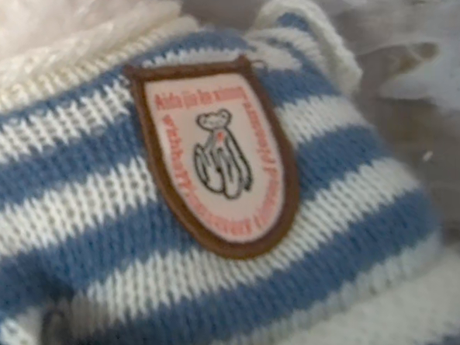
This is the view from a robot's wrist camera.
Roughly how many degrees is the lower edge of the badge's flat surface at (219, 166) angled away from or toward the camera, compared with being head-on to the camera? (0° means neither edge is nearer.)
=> Toward the camera by 13°
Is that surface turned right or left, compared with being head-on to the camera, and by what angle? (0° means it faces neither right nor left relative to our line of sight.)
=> Right by 20°
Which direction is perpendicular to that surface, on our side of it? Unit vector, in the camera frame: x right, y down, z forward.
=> [0.35, -0.20, -0.91]
